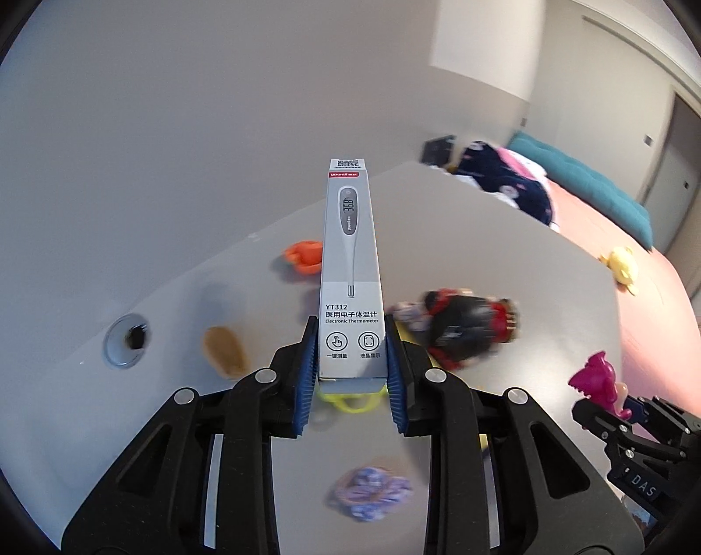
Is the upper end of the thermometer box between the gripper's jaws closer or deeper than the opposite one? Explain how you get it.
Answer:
Ends: upper (348, 159); lower (351, 393)
Axis, lower to upper (right, down, forward): (-0.01, -0.81, 0.58)
Result: deeper
